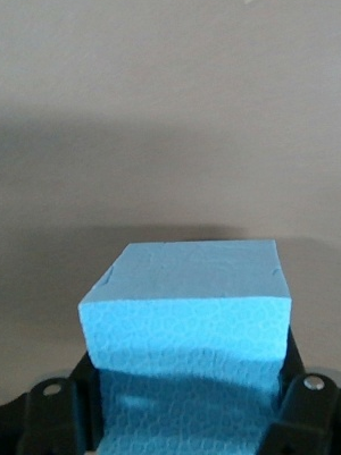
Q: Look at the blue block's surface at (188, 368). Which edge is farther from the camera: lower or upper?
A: the lower edge
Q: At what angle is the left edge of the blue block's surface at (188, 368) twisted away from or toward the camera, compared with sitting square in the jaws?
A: toward the camera by 1°
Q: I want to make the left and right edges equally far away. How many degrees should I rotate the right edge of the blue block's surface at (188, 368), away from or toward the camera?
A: turn it away from the camera by 3°
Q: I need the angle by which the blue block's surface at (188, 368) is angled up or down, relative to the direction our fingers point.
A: down by 10°
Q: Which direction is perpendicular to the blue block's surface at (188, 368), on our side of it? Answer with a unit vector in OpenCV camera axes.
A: (-0.09, 0.37, -0.92)
